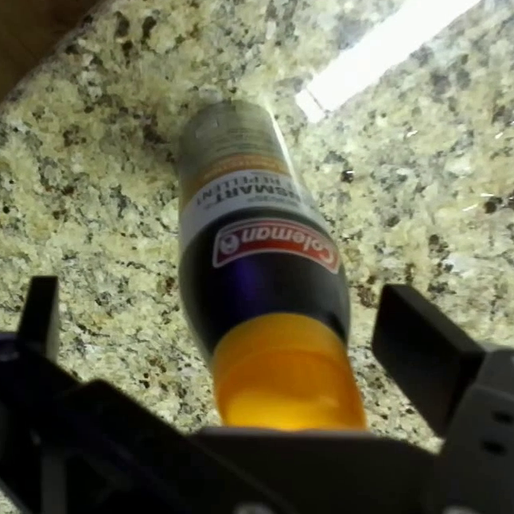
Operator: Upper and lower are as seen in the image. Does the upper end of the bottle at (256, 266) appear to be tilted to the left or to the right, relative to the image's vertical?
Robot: to the left
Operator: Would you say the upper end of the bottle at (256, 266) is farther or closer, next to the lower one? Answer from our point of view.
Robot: farther
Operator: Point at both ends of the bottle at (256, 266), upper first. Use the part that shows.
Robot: (219, 103) and (295, 439)
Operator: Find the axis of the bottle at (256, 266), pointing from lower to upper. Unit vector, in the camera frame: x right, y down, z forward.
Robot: (-0.13, -0.61, 0.78)
